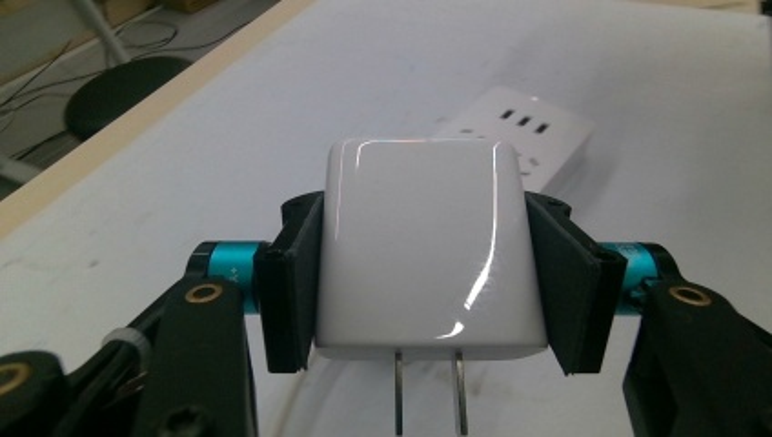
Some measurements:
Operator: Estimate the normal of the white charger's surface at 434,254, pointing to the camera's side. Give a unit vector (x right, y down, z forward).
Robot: x=-0.05, y=-0.43, z=-0.90
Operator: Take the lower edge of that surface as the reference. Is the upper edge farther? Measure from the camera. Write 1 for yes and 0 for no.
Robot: 1
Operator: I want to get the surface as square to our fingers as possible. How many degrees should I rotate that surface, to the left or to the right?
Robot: turn it right by 4°
